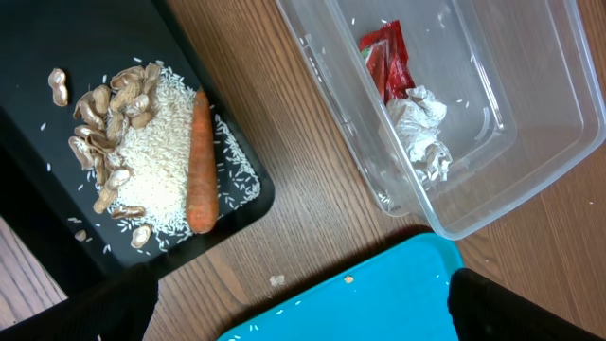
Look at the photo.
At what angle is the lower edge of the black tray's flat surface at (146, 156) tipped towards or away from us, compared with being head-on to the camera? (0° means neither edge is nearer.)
4° away

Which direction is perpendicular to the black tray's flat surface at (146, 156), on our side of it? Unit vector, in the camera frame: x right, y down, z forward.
x=0.15, y=0.11, z=-0.98

